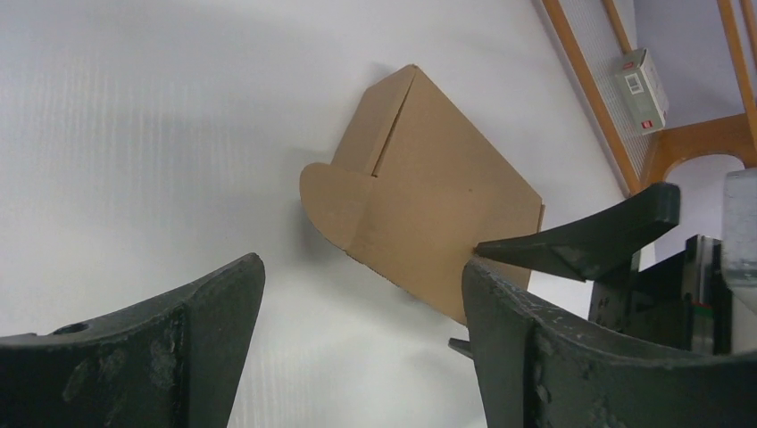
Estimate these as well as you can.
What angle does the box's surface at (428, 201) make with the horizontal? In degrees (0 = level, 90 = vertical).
1°.
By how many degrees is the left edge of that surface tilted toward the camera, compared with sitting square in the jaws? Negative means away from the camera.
39
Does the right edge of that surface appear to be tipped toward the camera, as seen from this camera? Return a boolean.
False
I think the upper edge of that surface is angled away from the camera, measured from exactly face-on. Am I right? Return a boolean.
True
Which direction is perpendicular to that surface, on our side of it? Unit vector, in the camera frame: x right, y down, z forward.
[0.63, -0.08, -0.77]
